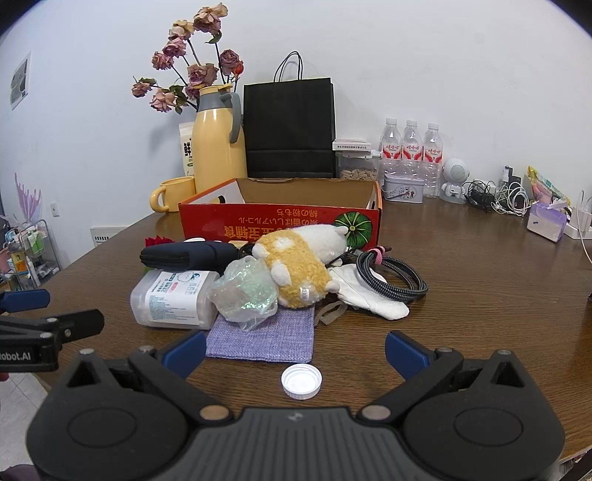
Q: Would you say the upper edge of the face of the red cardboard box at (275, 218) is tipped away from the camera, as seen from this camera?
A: no
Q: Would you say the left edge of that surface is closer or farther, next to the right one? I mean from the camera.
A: farther
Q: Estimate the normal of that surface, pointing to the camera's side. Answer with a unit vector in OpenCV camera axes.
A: (-0.24, 0.41, -0.88)
